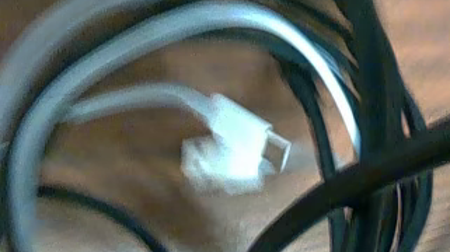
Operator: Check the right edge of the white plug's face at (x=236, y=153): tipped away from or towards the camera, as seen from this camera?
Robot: away
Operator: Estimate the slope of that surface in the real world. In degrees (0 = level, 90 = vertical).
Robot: 1 degree
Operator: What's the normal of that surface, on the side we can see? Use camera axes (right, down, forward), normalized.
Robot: x=0.17, y=-0.02, z=-0.99
